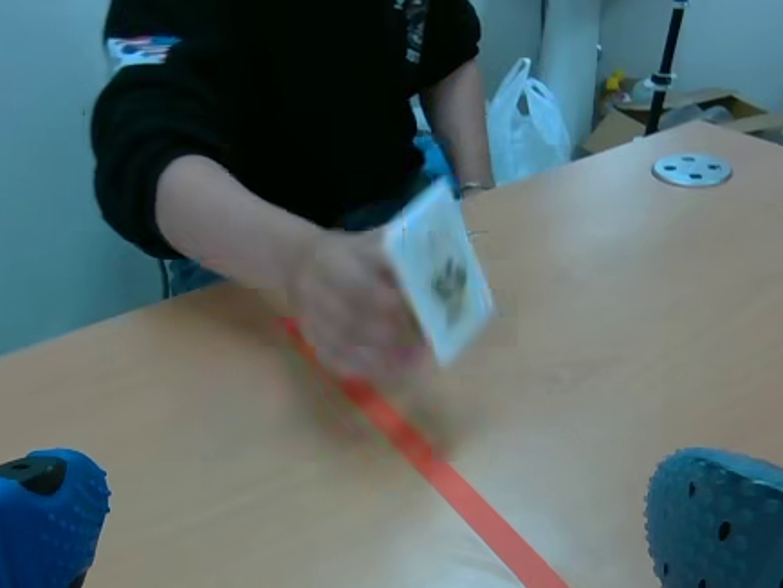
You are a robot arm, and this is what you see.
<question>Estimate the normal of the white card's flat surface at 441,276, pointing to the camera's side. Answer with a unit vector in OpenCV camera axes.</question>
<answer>(0.75, 0.02, -0.66)</answer>
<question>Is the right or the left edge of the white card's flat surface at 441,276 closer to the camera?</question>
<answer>left</answer>
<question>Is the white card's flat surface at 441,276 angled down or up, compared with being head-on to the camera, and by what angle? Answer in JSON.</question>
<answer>{"direction": "down", "degrees": 1}</answer>
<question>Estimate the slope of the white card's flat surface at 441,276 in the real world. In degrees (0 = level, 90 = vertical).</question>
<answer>73°</answer>
